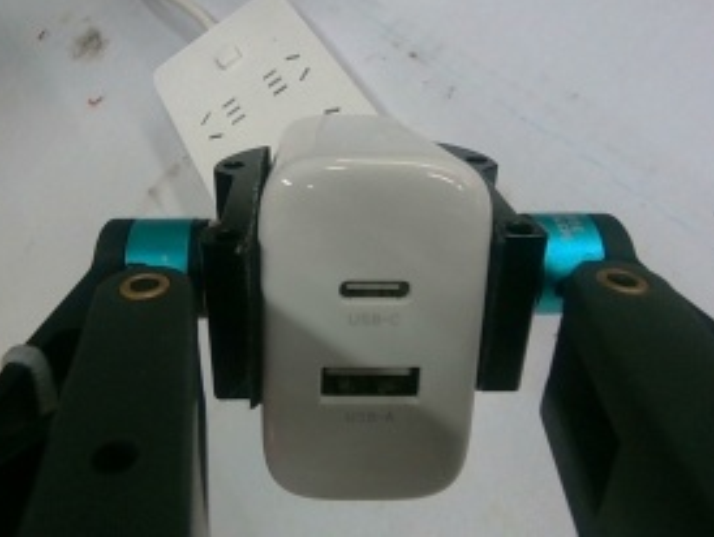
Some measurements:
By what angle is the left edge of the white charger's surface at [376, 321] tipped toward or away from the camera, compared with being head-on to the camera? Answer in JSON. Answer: {"direction": "toward", "degrees": 5}
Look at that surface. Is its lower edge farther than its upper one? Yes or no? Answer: Yes.
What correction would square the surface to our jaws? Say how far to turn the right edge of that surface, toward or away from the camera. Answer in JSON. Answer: {"turn": "away", "degrees": 2}
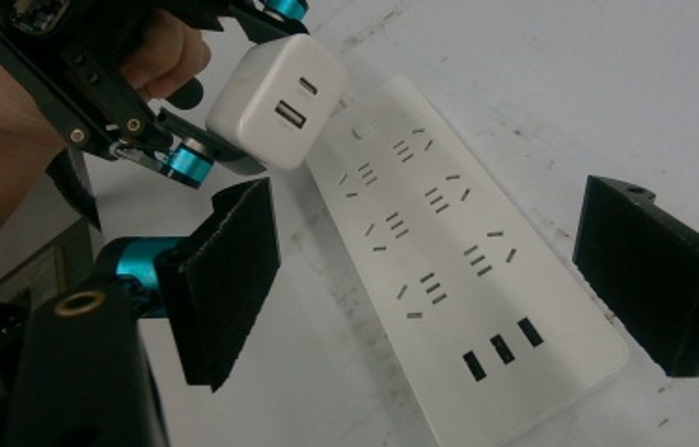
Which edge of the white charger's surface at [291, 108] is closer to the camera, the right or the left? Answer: Left.
